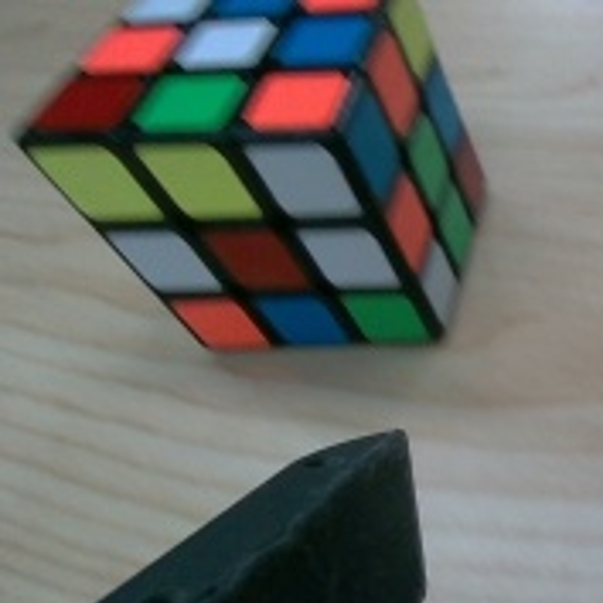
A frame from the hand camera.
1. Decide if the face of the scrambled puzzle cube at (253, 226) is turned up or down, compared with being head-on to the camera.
down
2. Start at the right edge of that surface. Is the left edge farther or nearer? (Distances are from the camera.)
farther
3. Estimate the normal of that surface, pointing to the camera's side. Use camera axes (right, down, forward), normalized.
[-0.26, 0.77, -0.58]
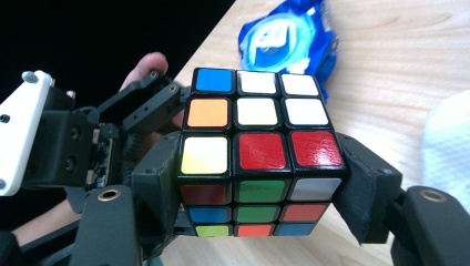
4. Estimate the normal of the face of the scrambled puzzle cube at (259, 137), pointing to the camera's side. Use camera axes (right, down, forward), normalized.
[0.04, -0.63, -0.78]
